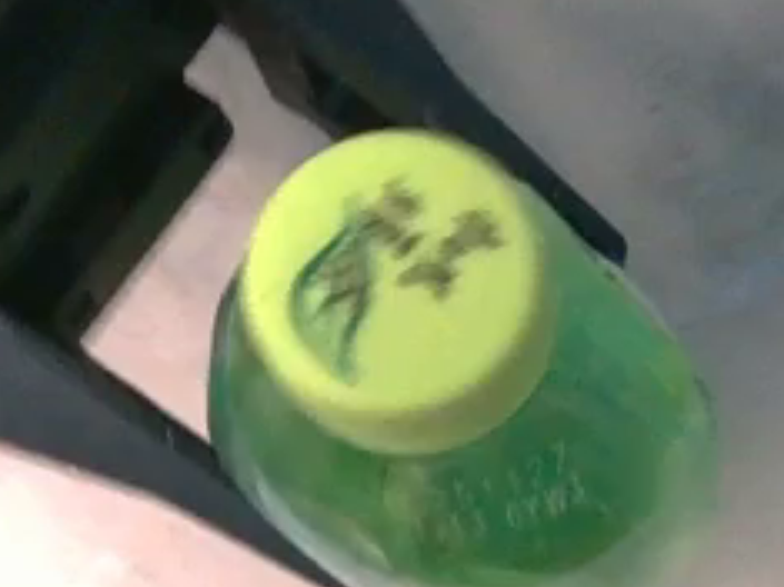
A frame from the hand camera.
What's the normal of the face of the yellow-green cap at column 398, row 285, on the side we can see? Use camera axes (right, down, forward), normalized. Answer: [-0.12, -0.26, -0.96]
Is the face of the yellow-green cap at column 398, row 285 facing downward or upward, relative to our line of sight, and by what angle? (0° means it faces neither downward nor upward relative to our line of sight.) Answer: 16 deg up
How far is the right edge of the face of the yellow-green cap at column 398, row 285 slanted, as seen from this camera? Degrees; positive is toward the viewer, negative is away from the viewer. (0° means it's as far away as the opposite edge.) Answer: 7
